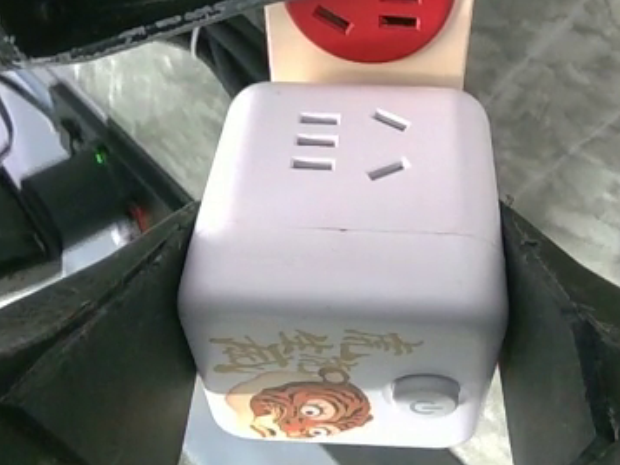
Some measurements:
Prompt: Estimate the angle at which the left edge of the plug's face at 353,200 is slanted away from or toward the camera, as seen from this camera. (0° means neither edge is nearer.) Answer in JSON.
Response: {"direction": "away", "degrees": 1}

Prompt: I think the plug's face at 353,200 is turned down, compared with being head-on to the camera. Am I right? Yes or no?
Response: No.

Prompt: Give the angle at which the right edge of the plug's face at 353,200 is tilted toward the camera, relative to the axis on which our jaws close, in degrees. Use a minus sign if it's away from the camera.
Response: -1

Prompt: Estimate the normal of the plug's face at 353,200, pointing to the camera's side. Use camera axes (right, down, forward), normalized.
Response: (-0.06, -0.59, -0.81)

